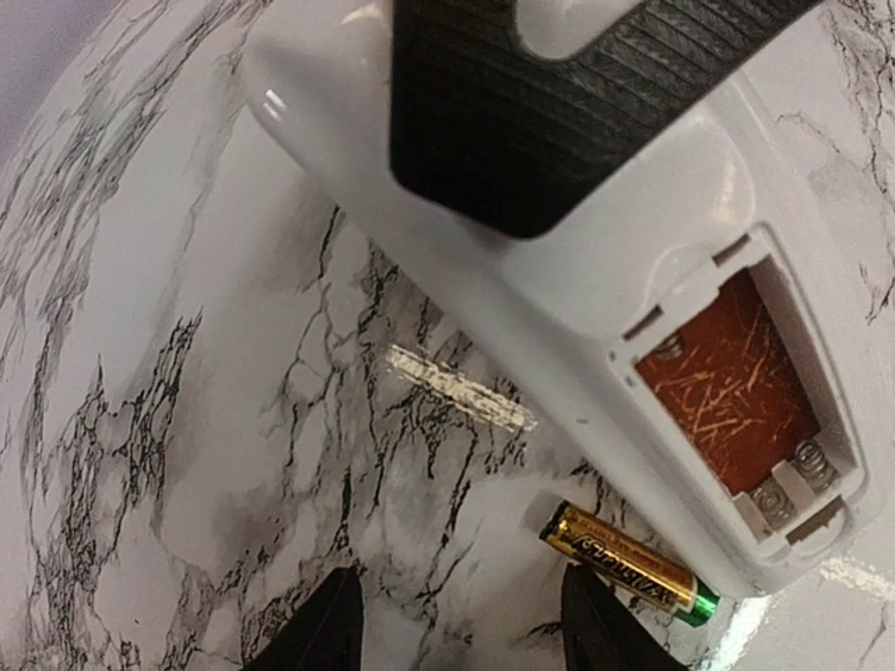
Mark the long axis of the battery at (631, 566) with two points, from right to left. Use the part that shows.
(713, 613) and (551, 517)
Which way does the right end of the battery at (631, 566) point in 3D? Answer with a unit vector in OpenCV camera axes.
[0.81, 0.50, -0.32]
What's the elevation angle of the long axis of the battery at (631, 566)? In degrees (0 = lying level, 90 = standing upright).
1°
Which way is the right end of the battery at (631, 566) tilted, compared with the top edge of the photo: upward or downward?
Downward
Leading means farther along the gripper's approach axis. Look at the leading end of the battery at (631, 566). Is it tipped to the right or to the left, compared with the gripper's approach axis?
To the left
